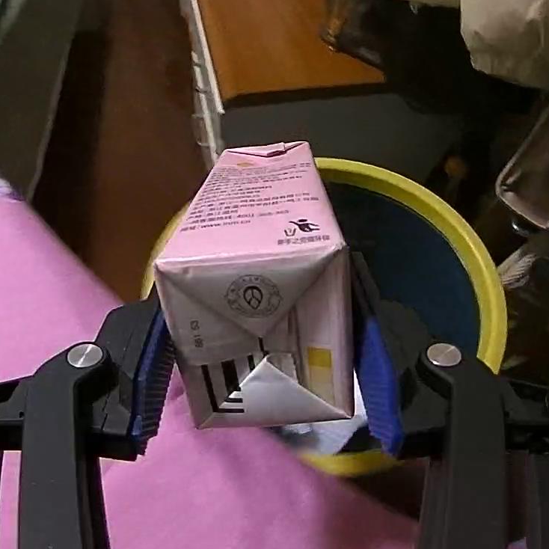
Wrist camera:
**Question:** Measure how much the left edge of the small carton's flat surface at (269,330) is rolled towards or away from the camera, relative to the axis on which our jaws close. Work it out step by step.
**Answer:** Normal (right, down, forward): (-0.01, 0.34, -0.94)
Line between the fingertips: (1.00, 0.00, 0.05)
Result: Away by 4°

